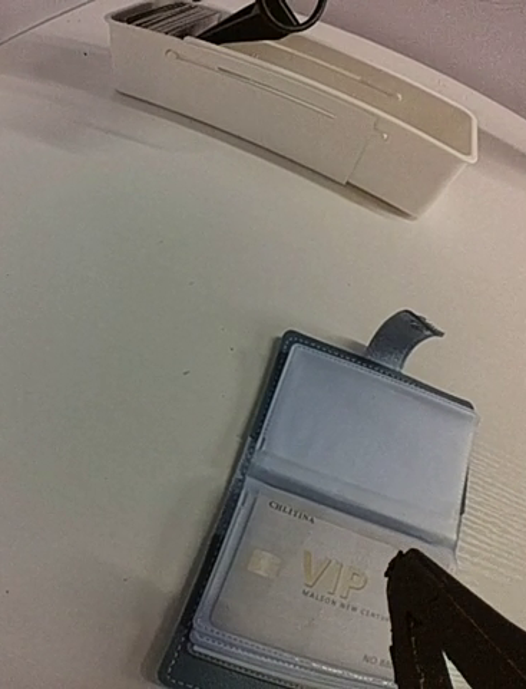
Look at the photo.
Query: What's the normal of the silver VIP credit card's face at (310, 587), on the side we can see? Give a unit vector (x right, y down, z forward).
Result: (0.28, -0.52, -0.81)
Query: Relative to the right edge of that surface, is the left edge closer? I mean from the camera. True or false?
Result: true
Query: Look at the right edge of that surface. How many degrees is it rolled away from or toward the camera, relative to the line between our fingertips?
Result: 8° away
